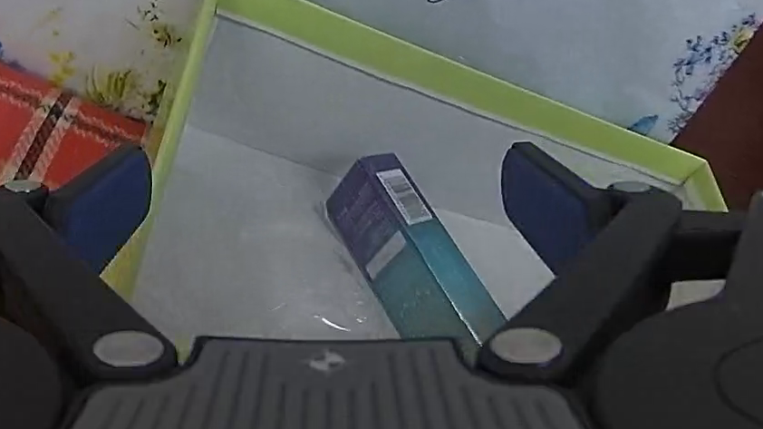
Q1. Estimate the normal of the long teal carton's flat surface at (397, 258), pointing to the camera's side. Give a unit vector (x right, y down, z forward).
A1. x=-0.72, y=0.17, z=-0.68

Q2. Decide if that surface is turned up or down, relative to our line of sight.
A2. down

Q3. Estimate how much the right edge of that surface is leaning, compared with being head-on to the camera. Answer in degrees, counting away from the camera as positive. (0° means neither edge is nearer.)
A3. -46

